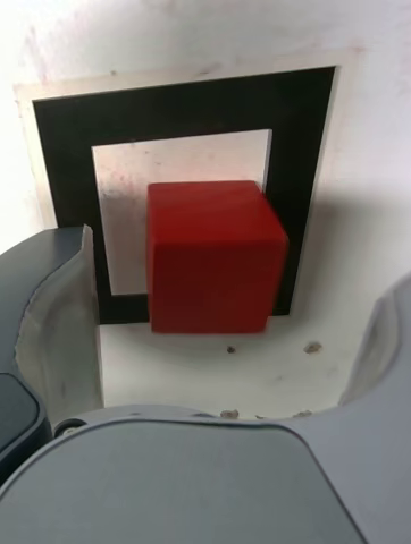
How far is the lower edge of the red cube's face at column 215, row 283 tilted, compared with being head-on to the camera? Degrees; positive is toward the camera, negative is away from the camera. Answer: -39
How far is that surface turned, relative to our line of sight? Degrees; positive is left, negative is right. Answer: -11
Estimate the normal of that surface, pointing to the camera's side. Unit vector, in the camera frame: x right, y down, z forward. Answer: [0.14, 0.60, -0.79]
